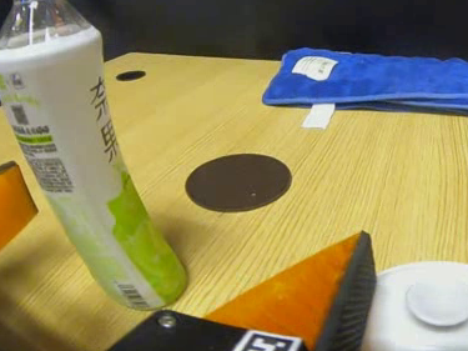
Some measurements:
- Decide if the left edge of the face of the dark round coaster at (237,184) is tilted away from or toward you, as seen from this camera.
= away
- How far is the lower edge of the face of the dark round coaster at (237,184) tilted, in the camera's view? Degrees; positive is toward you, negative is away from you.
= 57
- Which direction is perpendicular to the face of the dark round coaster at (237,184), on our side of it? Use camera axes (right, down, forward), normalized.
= x=-0.10, y=-0.85, z=-0.52
